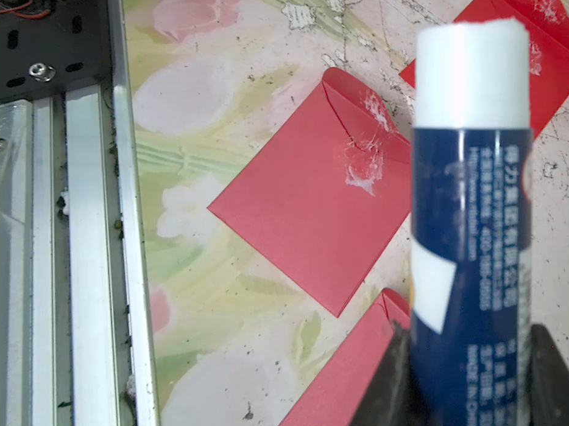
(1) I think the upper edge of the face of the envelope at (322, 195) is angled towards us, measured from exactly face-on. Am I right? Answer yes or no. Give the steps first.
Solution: Normal (right, down, forward): [-0.31, -0.20, -0.93]
Result: no
